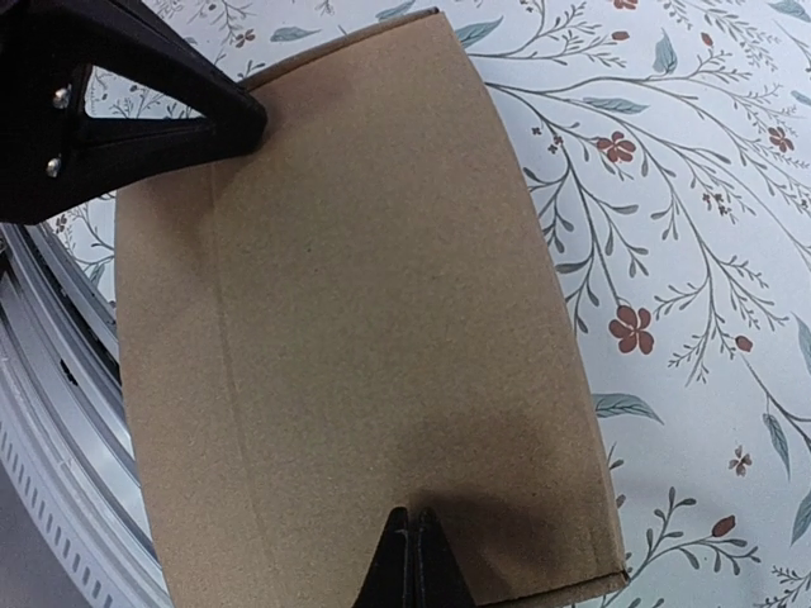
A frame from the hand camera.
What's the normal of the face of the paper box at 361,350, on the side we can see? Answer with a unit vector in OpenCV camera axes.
[-0.24, -0.18, -0.95]
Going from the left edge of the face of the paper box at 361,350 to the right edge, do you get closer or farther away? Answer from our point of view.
closer
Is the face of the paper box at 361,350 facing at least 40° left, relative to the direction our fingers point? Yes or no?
no
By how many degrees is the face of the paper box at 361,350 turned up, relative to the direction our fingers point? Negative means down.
36
